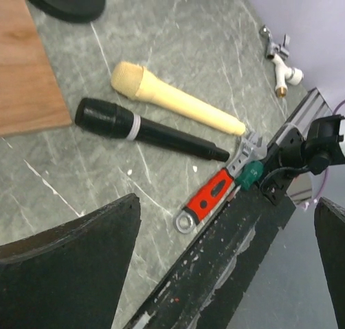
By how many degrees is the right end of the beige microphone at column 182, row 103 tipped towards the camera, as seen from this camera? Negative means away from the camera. -30
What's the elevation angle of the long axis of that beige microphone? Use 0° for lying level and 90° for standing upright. 5 deg
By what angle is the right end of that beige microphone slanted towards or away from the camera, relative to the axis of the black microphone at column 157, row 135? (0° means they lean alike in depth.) 0 deg
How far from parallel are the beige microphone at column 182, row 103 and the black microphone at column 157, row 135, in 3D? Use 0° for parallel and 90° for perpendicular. 2 deg
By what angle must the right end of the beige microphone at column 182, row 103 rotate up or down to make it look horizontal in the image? turn it up by 24 deg
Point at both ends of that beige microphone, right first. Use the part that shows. column 245, row 131 and column 112, row 72
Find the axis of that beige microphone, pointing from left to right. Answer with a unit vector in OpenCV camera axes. (0.83, 0.23, 0.50)
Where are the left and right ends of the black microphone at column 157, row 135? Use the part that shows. column 76, row 111 and column 229, row 156
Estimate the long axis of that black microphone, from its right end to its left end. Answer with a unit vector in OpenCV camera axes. (-0.84, -0.20, -0.50)
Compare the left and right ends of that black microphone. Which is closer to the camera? left
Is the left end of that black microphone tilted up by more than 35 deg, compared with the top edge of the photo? no
